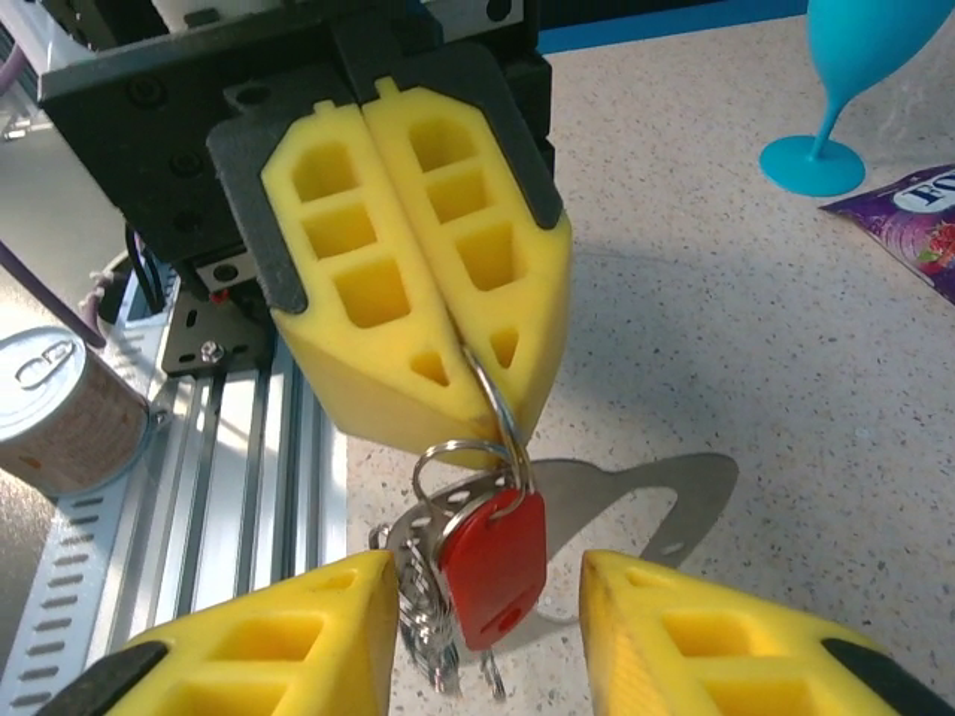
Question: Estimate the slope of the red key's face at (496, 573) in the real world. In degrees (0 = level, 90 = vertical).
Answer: 78 deg

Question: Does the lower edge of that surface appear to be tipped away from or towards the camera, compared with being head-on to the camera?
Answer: away

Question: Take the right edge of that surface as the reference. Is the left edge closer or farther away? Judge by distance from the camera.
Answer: closer

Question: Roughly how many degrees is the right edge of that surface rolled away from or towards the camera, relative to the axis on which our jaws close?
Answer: 30 deg away

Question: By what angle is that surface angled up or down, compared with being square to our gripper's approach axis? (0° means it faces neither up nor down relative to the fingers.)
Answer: 10 deg down

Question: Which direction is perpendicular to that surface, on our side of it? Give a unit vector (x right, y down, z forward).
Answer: x=0.49, y=0.50, z=-0.71

